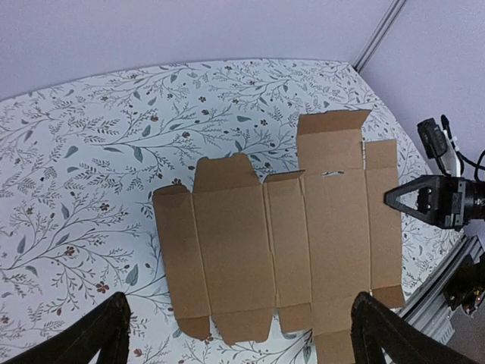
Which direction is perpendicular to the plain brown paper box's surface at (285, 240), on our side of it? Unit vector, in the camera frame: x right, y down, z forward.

(0.00, 0.02, -1.00)

